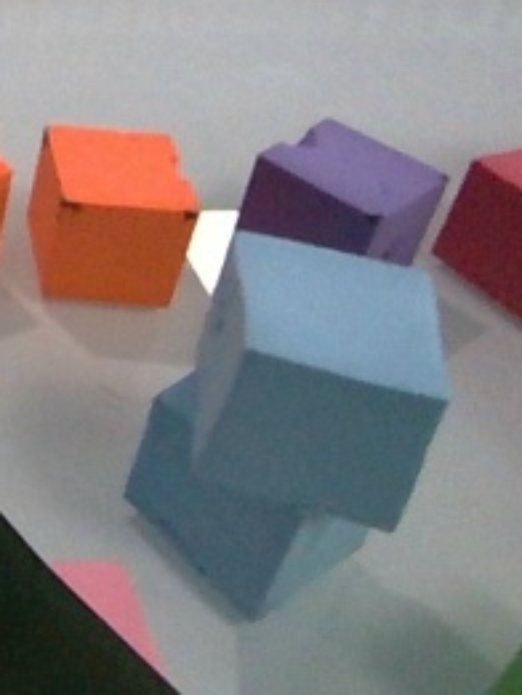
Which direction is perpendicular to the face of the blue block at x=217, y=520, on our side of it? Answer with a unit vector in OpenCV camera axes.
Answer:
(-0.63, 0.36, -0.69)
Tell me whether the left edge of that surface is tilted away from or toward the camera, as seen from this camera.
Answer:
away
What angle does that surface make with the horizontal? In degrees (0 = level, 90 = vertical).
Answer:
90 degrees
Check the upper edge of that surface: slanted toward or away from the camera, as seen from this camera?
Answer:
toward
